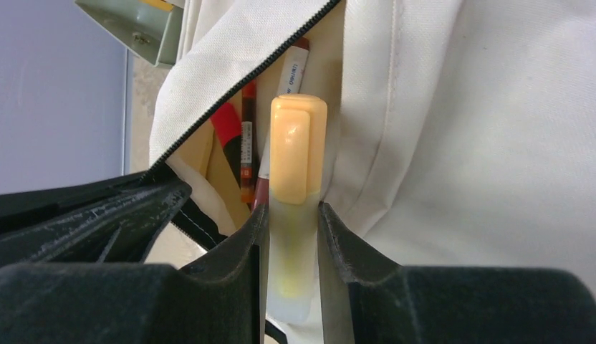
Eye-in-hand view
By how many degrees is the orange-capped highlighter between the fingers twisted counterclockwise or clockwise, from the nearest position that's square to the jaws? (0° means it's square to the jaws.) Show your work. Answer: Ends: upper (302,94); lower (288,323)
Axis, lower to upper (right, down, forward): x=0.06, y=-0.93, z=-0.37
Fingers: x=0.00, y=-0.77, z=0.64
Result: clockwise by 4°
